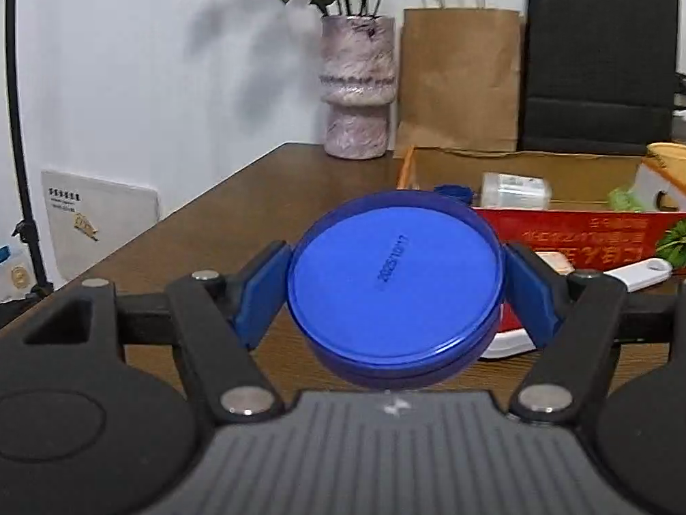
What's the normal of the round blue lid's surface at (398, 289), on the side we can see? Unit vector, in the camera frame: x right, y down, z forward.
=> (-0.18, -0.66, -0.73)
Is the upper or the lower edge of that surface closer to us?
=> Lower
